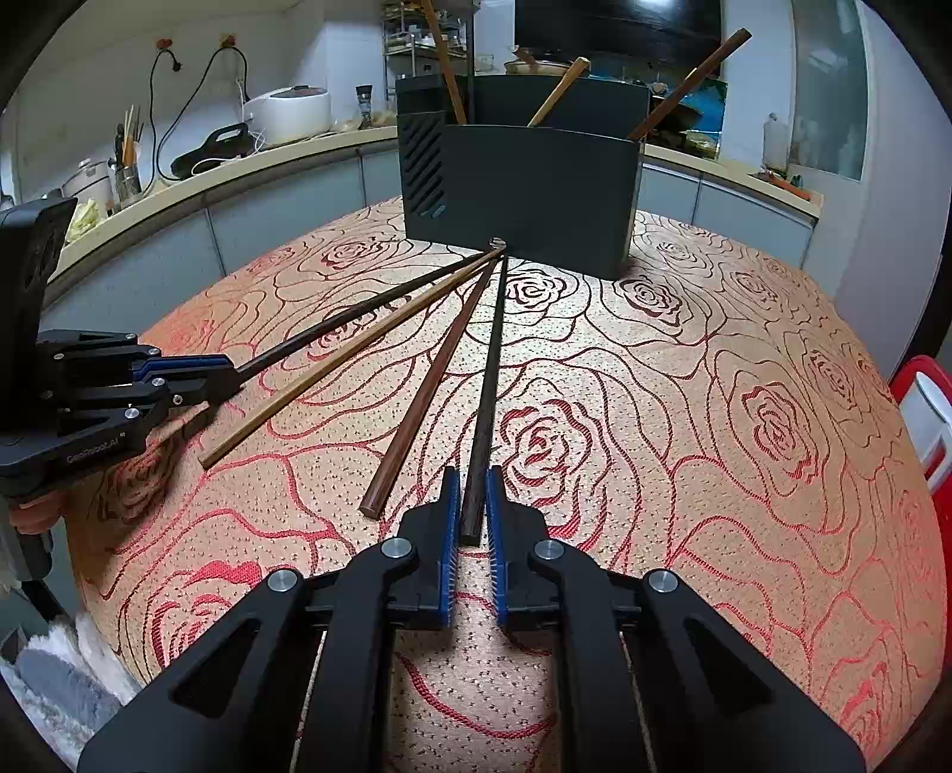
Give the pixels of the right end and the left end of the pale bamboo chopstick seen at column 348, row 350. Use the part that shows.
column 507, row 250 and column 202, row 466
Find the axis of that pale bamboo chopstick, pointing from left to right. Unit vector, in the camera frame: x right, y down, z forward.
(0.56, -0.56, 0.61)
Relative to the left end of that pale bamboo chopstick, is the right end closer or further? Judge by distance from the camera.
Further
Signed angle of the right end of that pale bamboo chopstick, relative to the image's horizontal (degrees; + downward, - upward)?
-35
